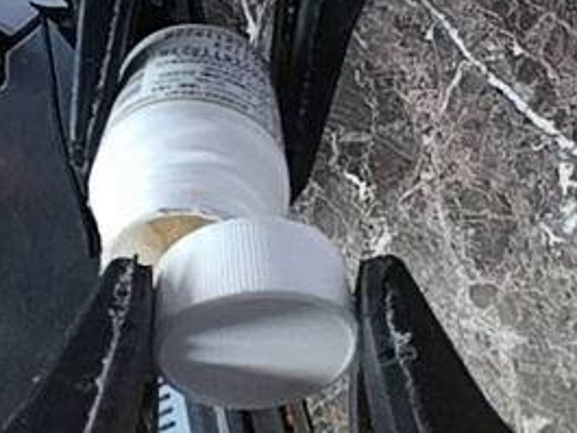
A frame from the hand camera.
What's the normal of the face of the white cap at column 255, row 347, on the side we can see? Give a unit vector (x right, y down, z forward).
(0.09, 0.63, -0.78)
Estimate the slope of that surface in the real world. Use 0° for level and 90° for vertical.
69 degrees
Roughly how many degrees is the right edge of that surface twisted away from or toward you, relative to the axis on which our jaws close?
3 degrees away
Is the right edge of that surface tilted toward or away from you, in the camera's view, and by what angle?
4 degrees away
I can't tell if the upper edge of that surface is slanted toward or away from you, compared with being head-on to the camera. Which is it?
Toward
